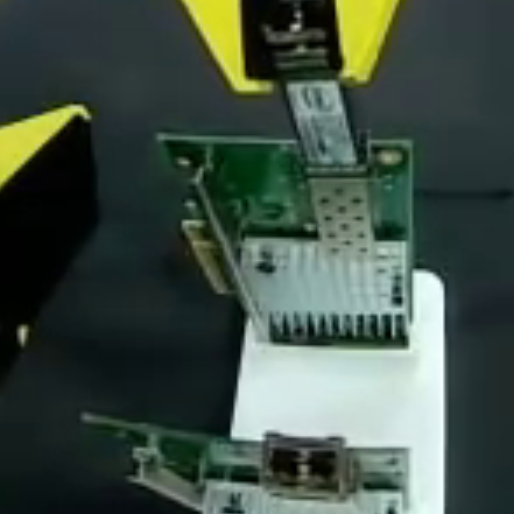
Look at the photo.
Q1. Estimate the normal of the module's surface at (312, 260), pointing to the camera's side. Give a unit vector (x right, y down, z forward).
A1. x=-0.12, y=0.87, z=-0.47

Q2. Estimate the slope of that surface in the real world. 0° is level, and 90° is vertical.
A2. 87°.

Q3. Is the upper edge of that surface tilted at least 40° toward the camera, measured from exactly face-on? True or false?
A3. True.

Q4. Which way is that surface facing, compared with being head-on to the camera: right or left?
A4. Left.

